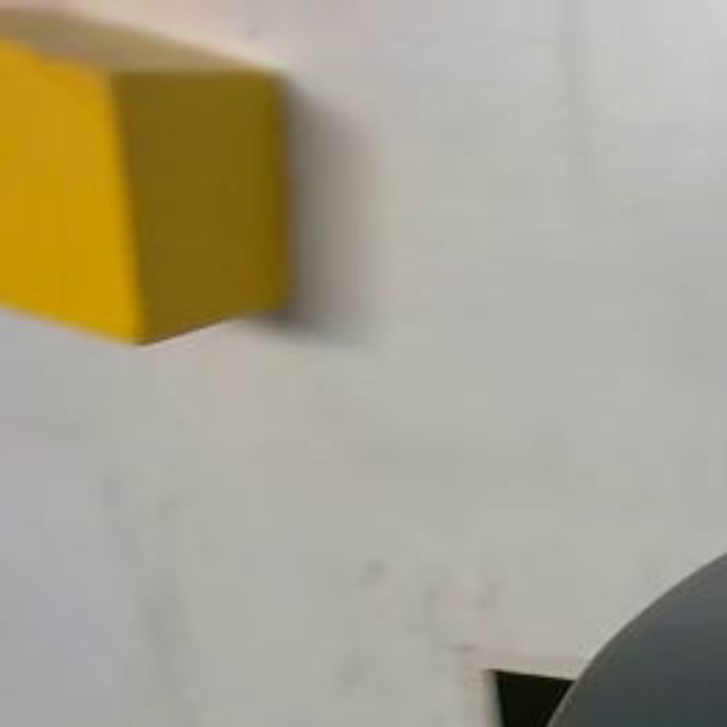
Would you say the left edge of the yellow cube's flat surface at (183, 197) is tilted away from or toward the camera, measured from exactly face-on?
toward
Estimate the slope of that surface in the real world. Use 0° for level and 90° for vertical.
86 degrees
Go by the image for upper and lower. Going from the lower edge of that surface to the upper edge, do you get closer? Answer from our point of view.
yes
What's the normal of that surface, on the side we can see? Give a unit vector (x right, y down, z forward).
[0.82, 0.22, -0.53]
